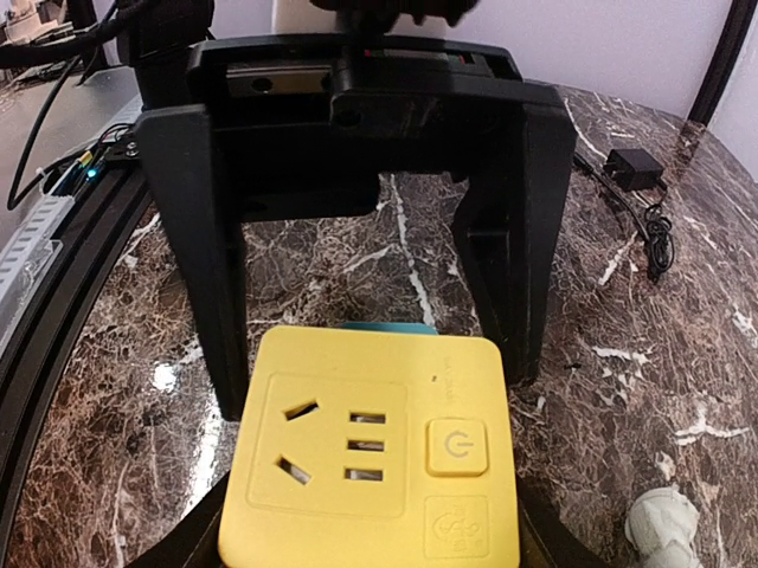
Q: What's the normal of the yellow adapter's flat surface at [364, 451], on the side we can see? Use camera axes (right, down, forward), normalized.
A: x=0.09, y=-0.64, z=-0.77
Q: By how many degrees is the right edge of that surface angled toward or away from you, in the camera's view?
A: away by 3 deg
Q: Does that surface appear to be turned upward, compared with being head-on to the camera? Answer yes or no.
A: yes
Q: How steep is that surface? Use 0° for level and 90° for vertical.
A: 2 deg
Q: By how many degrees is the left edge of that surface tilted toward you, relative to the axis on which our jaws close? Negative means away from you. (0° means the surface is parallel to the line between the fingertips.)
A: 4
